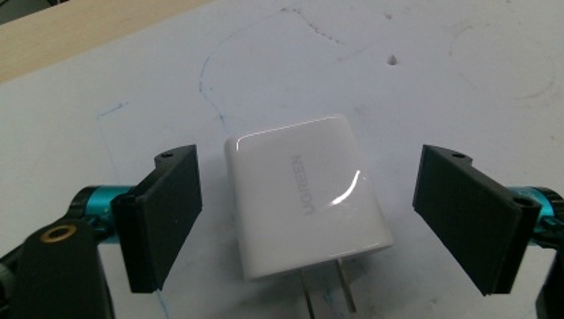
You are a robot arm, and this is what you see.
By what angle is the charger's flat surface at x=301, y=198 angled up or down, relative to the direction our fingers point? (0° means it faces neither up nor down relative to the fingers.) Up by 41 degrees
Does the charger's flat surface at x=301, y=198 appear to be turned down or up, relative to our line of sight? Up
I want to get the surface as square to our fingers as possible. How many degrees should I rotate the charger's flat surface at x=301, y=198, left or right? Turn it right by 2 degrees
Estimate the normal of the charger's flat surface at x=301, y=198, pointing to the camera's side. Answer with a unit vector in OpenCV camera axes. x=-0.03, y=-0.40, z=-0.92
